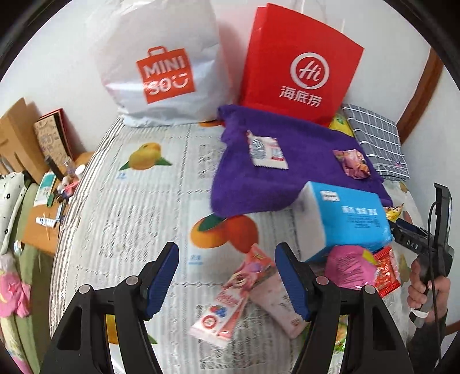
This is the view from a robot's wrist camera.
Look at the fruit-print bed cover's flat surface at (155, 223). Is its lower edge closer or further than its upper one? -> Closer
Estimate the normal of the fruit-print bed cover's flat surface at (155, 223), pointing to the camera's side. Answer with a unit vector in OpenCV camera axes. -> x=0.14, y=-0.61, z=-0.78
